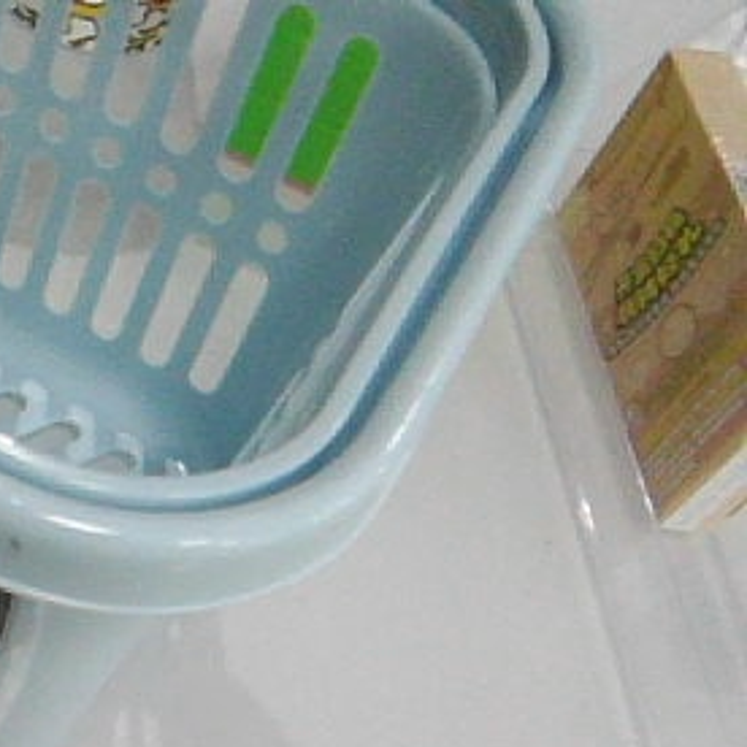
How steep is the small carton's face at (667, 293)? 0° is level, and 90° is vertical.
89 deg
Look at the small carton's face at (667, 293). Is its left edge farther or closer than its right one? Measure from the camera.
farther
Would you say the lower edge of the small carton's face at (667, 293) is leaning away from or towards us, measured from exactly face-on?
towards
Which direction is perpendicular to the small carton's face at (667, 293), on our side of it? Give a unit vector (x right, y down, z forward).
(-0.91, -0.13, -0.41)
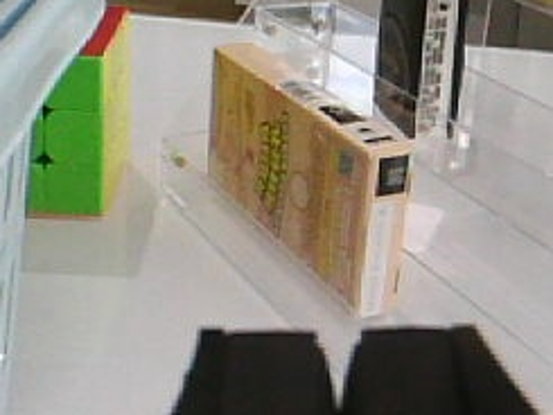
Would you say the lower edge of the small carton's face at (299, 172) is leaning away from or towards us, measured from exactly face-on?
away
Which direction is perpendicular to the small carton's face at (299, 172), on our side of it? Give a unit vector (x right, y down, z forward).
(-0.87, 0.16, -0.46)
